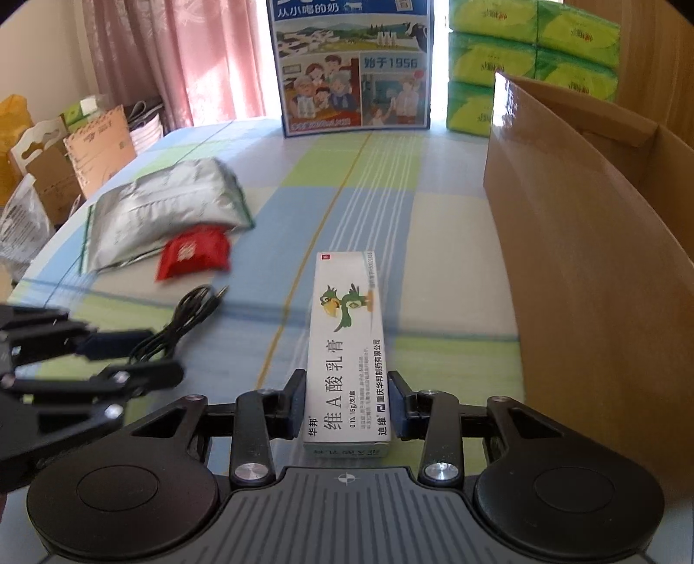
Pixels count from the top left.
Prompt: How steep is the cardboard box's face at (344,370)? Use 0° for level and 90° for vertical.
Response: 0°

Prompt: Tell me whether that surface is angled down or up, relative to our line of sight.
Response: up

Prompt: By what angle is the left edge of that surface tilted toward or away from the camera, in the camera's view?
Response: away from the camera by 4°

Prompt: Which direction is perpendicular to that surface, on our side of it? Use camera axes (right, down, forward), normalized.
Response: (-0.05, -0.69, -0.72)

